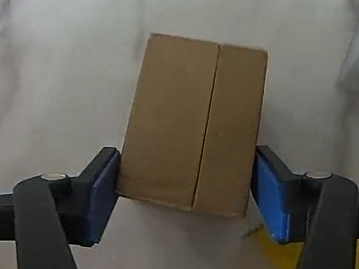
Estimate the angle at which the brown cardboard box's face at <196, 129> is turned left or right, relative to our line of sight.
1 degree left
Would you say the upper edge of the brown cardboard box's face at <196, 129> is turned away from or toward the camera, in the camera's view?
Away from the camera
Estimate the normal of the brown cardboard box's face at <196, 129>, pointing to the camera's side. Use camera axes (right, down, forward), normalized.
x=-0.06, y=-0.26, z=-0.96
